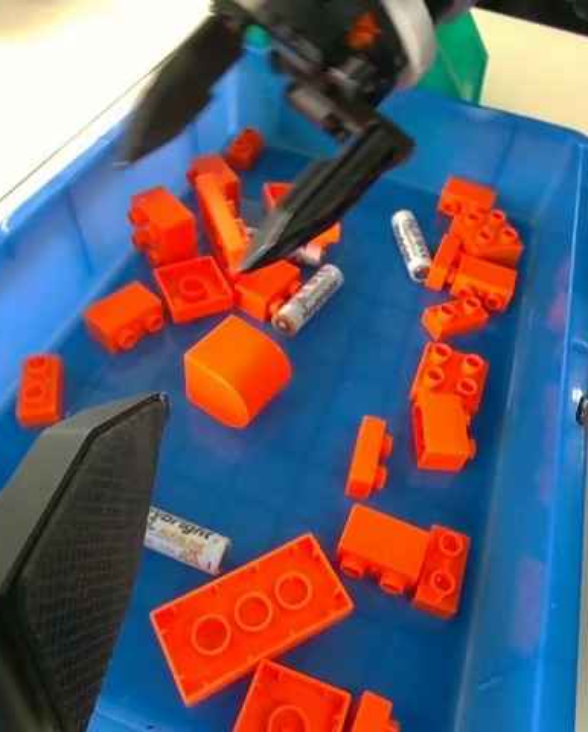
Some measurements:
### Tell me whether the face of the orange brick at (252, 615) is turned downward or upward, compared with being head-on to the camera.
up

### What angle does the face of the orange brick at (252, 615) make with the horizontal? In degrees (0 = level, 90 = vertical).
2°

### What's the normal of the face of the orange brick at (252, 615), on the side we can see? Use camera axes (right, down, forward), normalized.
x=0.11, y=-0.61, z=-0.79

